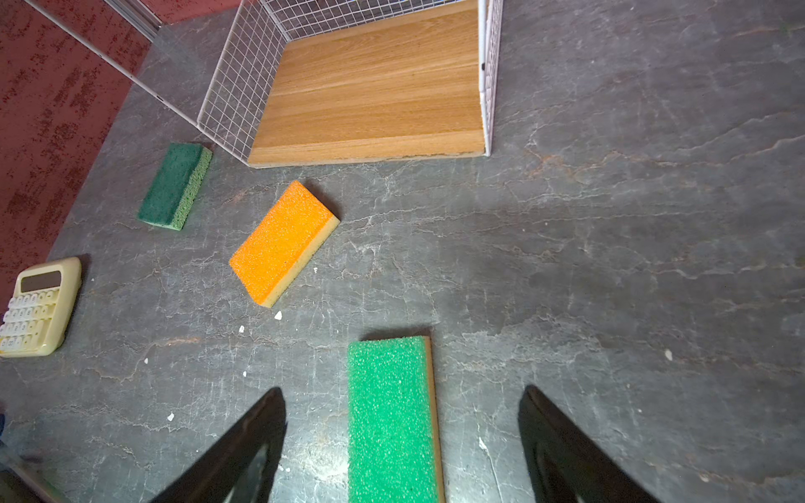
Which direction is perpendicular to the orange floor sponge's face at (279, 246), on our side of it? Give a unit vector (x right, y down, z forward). (-0.29, -0.27, -0.92)
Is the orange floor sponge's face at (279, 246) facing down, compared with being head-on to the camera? no
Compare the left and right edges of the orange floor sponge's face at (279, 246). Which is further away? left
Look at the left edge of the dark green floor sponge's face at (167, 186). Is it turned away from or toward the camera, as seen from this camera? away
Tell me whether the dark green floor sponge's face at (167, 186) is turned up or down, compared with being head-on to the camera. up
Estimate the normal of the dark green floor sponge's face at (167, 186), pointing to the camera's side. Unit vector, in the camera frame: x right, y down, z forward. (-0.30, -0.28, -0.91)
